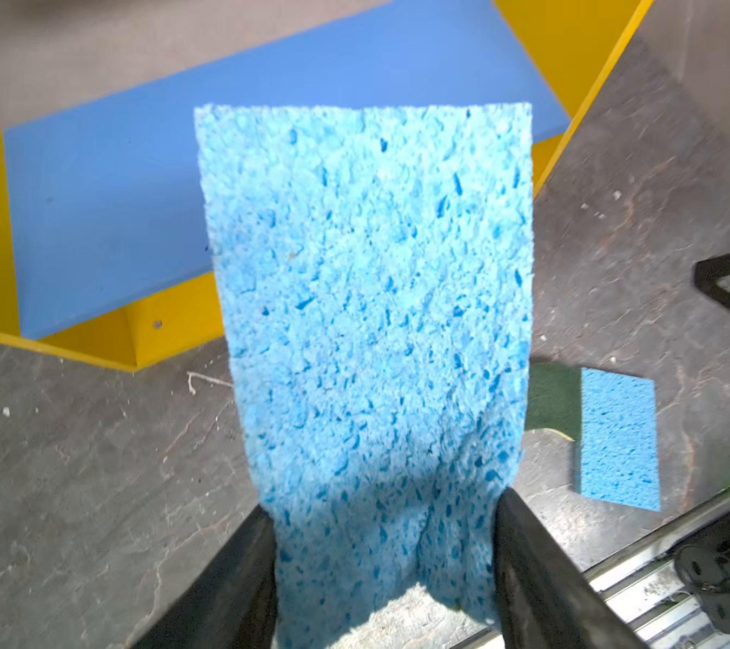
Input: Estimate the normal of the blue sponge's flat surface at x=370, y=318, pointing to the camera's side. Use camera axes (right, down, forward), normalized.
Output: x=0.08, y=0.24, z=-0.97
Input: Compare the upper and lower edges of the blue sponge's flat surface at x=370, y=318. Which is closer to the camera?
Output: the upper edge
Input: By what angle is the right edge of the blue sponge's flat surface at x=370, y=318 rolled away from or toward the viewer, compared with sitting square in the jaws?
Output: 7 degrees away from the viewer
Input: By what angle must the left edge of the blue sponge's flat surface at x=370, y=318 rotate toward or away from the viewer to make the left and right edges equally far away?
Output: turn it 5 degrees away from the viewer
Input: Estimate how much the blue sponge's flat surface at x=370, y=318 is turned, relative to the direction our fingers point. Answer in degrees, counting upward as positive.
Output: 15
